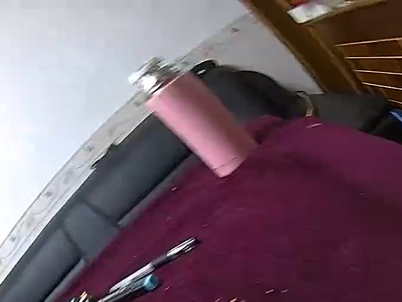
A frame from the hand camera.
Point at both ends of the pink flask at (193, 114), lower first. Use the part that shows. (239, 167) and (143, 66)
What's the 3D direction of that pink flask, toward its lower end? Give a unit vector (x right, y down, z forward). (0.63, 0.76, 0.16)
